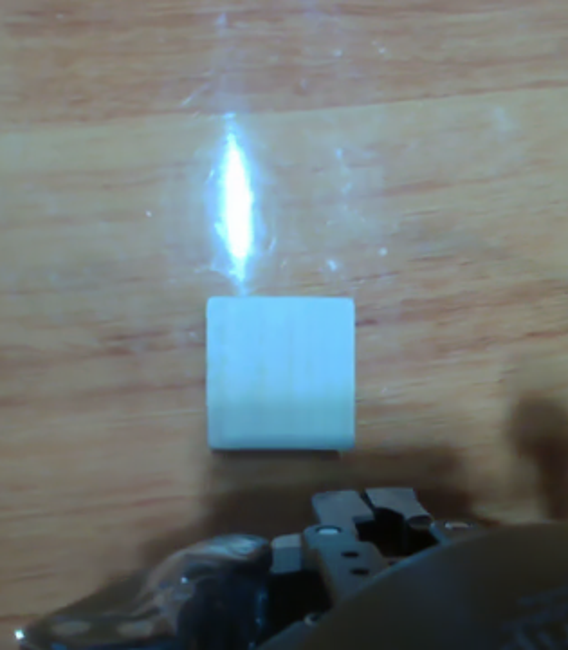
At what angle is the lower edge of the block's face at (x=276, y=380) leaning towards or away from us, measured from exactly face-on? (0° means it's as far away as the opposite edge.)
4 degrees away
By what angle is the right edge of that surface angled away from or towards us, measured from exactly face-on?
1 degree away
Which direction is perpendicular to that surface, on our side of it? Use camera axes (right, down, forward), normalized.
(0.03, 0.00, -1.00)
